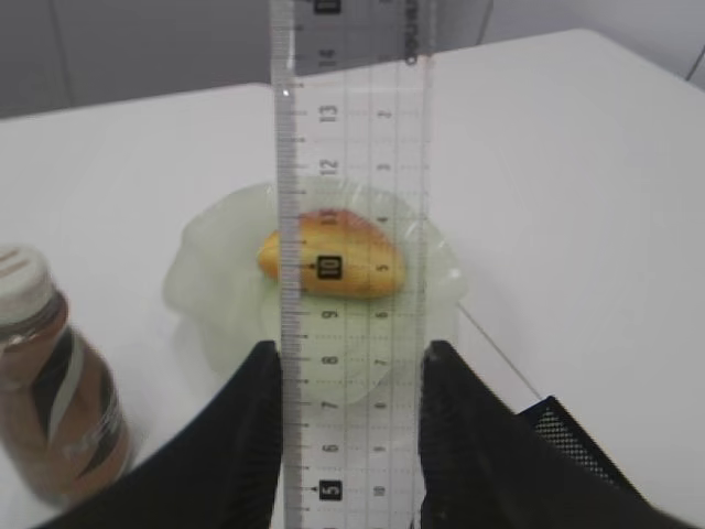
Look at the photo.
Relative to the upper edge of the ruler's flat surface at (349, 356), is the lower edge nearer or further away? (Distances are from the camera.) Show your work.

Normal (right, down, forward): x=0.00, y=0.22, z=-0.98
Result: Further away

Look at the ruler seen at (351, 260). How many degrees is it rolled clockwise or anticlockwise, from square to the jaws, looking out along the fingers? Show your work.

Ends: upper (350, 0); lower (352, 528)
Axis, lower to upper (right, down, forward): x=0.00, y=-0.97, z=-0.25
Fingers: x=-0.02, y=-0.45, z=0.89
Result: 0°

